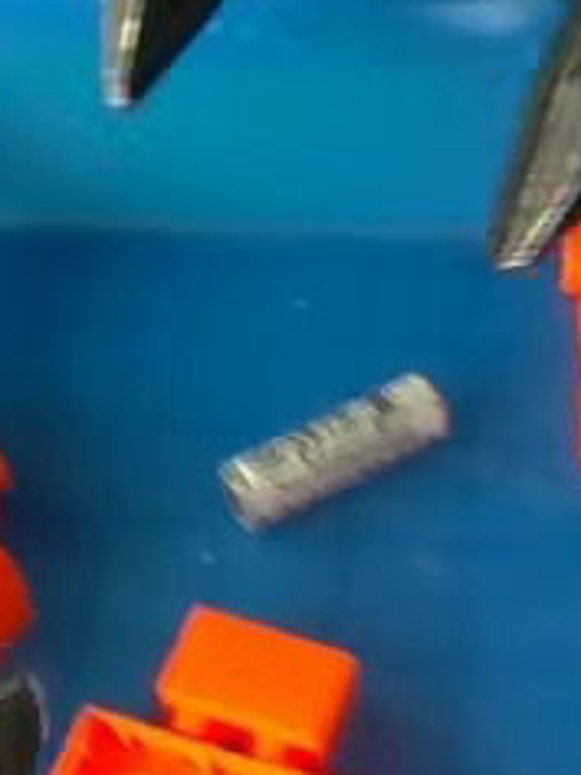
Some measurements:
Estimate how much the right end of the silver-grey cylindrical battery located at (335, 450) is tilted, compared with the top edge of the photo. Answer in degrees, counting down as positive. -25
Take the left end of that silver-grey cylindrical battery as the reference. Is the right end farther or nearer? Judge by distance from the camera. farther
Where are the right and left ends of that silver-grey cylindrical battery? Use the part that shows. (444, 400) and (228, 500)
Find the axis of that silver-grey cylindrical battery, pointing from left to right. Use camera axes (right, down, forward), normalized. [0.88, -0.39, 0.26]
